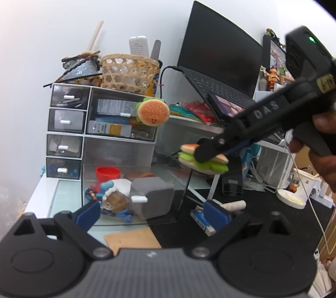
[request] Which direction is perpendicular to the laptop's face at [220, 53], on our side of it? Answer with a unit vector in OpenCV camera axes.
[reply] (0.42, 0.36, -0.83)
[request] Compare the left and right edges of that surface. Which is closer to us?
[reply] the left edge
